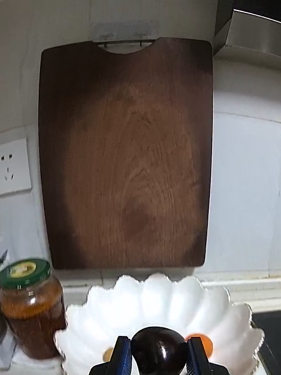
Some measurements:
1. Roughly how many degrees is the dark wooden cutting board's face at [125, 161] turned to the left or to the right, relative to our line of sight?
4 deg left
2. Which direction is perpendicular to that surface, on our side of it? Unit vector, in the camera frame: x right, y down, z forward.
x=-0.01, y=0.14, z=-0.99
